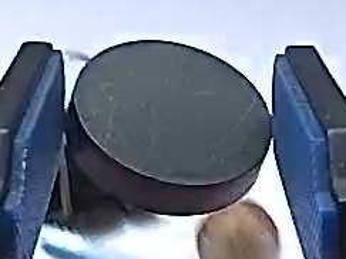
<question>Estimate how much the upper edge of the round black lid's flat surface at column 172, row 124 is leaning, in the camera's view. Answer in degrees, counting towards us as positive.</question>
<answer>-40</answer>
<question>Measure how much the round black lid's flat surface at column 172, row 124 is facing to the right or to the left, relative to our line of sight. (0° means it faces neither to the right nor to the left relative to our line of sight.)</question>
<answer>11 degrees right</answer>
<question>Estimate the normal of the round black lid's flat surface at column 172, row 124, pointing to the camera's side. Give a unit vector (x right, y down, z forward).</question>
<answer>[0.15, -0.63, -0.77]</answer>
